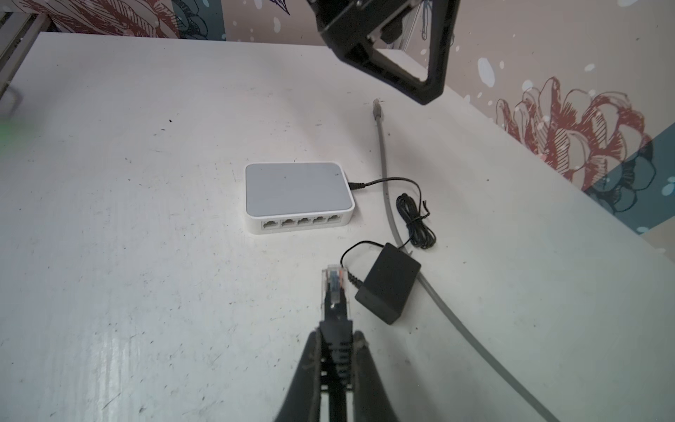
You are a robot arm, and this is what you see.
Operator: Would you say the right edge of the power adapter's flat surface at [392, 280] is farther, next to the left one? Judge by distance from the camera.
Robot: yep
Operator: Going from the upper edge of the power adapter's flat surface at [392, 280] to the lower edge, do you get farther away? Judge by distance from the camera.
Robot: nope
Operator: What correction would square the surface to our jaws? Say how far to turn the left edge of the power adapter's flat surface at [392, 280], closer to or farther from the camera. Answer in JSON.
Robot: {"turn": "farther", "degrees": 9}
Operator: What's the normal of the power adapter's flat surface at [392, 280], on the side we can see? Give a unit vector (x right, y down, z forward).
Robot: x=0.17, y=-0.63, z=-0.76
